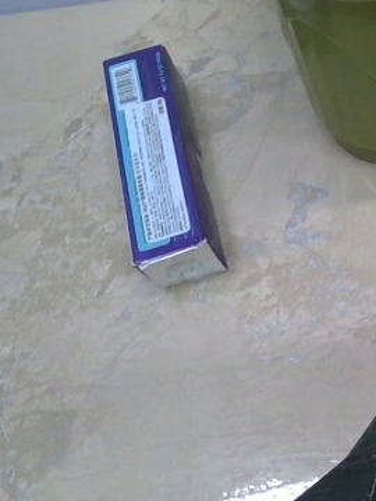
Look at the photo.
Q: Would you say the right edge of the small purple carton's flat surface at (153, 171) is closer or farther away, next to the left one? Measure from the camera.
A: closer
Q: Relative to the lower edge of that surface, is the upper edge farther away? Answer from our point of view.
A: yes
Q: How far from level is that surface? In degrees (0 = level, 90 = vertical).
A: 2°
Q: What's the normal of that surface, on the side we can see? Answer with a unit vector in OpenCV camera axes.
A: [-0.40, -0.47, -0.79]
